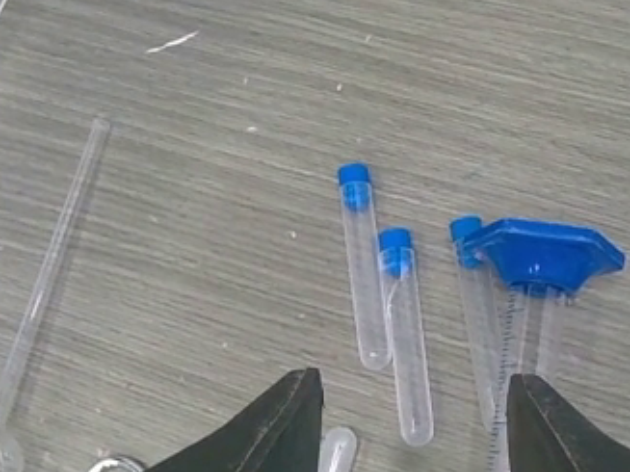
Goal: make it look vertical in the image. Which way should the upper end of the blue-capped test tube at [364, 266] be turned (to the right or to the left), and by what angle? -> turn it to the right by 6 degrees
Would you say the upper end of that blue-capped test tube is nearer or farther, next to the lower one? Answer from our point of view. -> farther
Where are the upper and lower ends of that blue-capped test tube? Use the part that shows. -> [353, 162] and [375, 369]
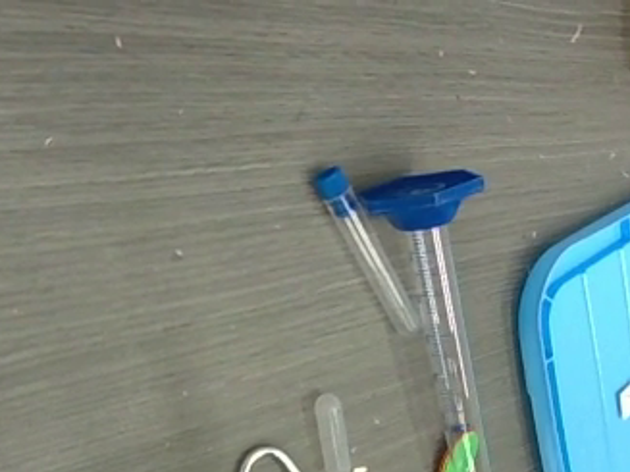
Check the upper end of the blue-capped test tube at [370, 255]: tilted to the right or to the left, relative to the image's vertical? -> to the left
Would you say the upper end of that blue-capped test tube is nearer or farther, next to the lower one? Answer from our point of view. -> nearer
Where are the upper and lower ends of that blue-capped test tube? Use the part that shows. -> [323, 171] and [413, 334]
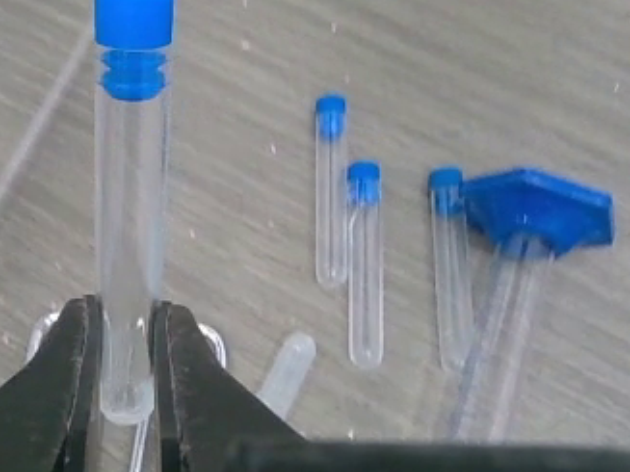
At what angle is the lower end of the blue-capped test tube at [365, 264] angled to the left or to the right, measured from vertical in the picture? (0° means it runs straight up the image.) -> to the right by 1 degree
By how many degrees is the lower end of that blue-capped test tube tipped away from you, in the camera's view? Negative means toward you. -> -17
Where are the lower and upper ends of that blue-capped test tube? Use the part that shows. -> [366, 367] and [364, 162]
